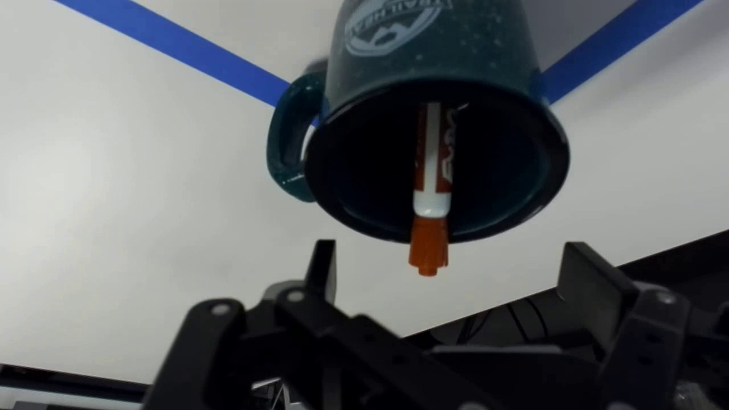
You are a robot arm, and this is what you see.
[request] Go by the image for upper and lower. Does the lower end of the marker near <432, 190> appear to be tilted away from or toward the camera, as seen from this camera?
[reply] away from the camera
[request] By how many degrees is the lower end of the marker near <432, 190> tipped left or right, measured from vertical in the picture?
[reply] 4° left
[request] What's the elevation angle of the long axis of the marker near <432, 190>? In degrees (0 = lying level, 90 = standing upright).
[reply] 45°
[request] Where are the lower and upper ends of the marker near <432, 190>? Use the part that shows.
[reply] <427, 276> and <439, 102>
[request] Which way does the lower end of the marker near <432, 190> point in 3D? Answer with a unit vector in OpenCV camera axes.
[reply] x=-0.03, y=0.98, z=0.20
